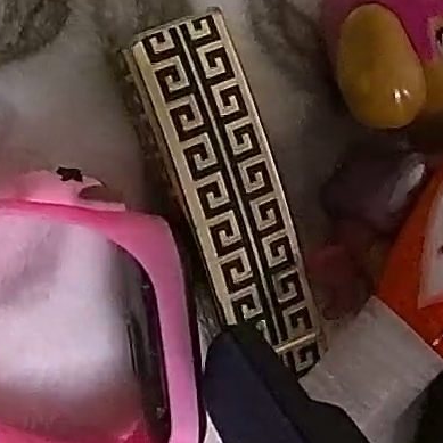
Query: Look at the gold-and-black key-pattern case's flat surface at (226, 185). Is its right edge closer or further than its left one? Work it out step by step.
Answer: Normal (right, down, forward): (0.37, 0.05, -0.93)
Result: Further.
